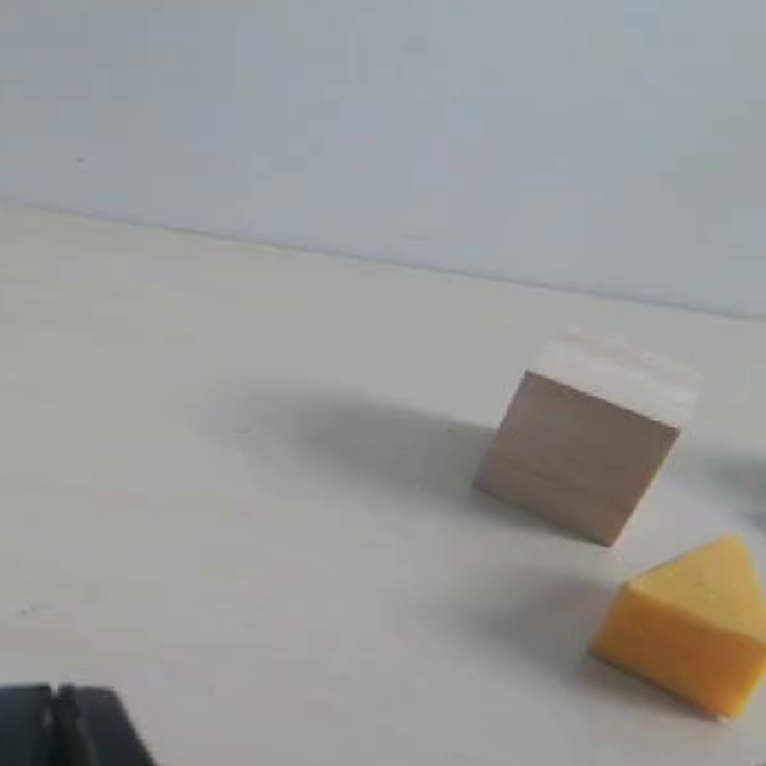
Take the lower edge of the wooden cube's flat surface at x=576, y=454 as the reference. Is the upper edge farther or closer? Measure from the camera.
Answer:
closer
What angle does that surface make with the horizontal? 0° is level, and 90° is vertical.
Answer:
90 degrees
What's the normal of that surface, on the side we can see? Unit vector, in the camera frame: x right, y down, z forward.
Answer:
x=-0.36, y=0.36, z=-0.86
